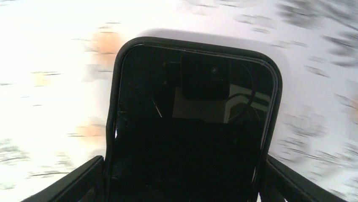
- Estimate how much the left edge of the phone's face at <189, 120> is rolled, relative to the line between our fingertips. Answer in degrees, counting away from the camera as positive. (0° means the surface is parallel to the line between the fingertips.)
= -2
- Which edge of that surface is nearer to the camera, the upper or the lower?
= The upper edge.
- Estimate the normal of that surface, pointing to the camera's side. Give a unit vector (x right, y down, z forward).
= (-0.01, 0.11, -0.99)
